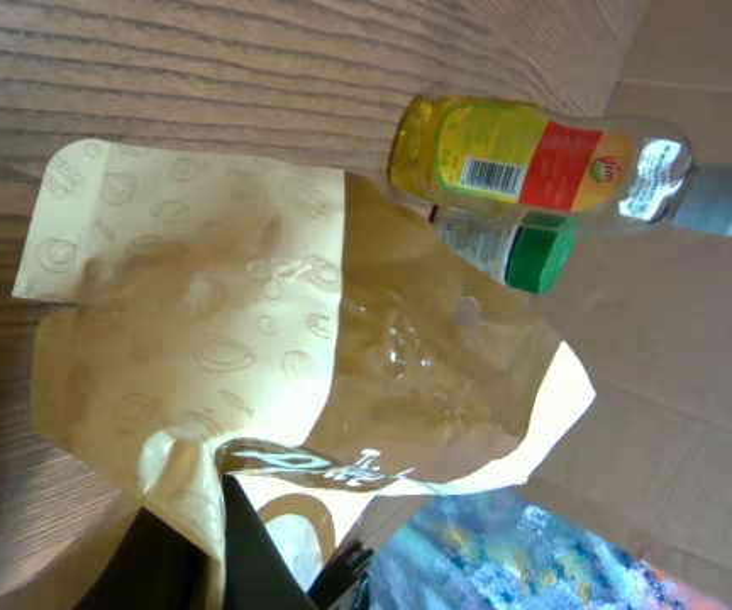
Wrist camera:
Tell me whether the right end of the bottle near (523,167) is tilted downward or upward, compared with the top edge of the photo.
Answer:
Downward.
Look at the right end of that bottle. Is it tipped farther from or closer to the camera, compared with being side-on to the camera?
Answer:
Closer to the camera.
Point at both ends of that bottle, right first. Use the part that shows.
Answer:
(681,193) and (394,145)
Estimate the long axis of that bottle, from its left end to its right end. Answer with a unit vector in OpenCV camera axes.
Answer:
(0.86, 0.33, -0.39)
